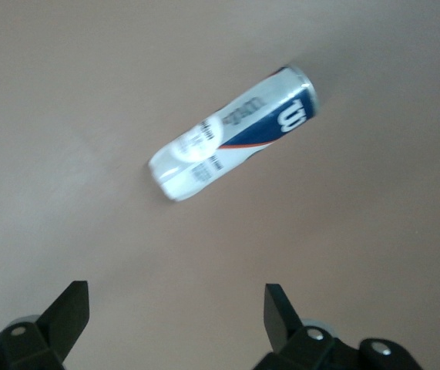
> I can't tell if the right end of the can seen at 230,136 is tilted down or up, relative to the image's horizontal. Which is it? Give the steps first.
Ends: right 310,81; left 158,185
Result: up
